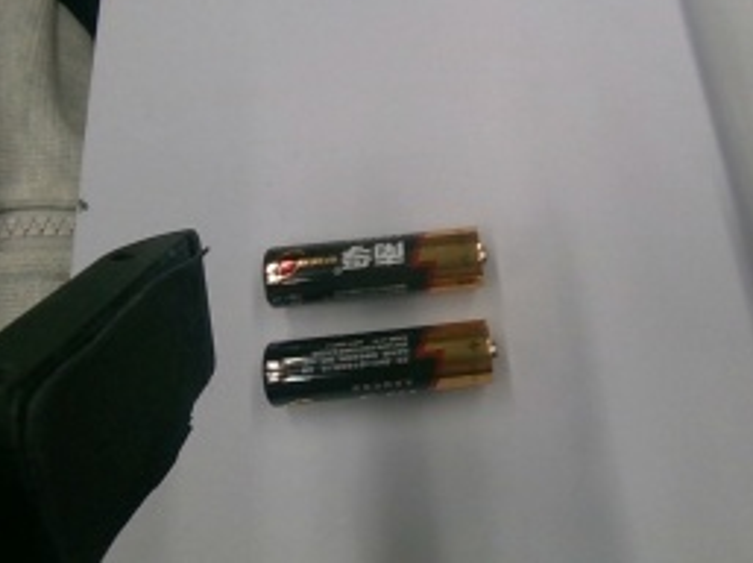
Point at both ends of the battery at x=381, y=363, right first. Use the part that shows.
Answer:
x=494, y=349 and x=264, y=377
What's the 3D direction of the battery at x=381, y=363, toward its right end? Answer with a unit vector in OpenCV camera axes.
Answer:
(0.99, -0.11, -0.08)
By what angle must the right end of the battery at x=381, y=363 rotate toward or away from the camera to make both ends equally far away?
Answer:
turn it 5° away from the camera
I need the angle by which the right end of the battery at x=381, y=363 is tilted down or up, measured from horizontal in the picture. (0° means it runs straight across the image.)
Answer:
7° up
